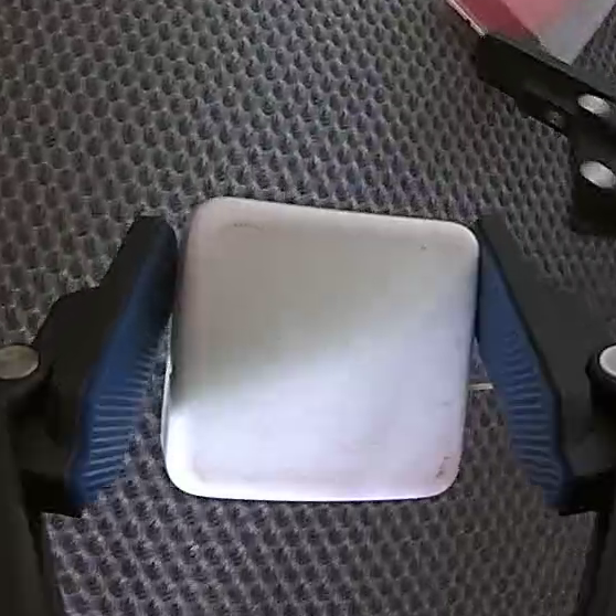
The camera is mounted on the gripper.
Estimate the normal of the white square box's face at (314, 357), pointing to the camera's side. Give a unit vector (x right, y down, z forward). x=0.14, y=0.20, z=-0.97
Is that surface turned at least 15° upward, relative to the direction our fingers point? Yes
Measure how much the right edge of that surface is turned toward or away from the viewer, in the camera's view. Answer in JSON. {"direction": "away", "degrees": 9}
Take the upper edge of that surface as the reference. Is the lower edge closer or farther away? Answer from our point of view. Farther away
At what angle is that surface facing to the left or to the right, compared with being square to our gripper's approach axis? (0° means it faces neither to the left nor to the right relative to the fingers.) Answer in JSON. {"direction": "right", "degrees": 8}
